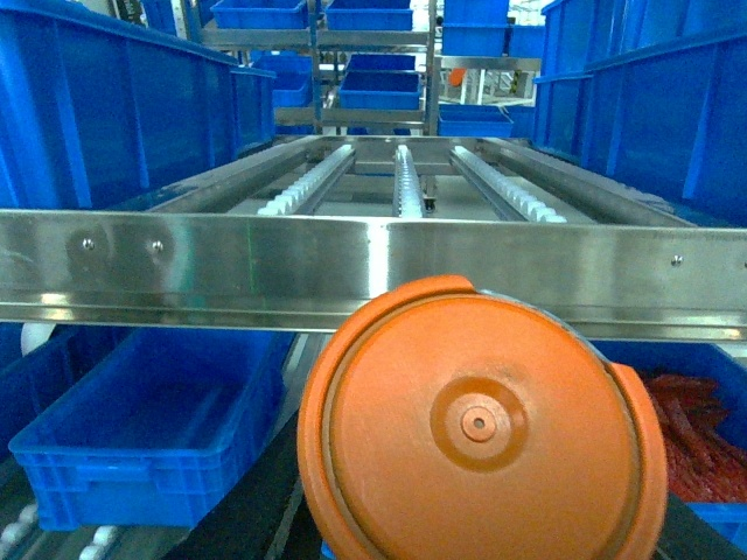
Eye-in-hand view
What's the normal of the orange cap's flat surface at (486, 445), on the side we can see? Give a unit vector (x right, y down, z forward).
(-0.01, -0.22, -0.98)

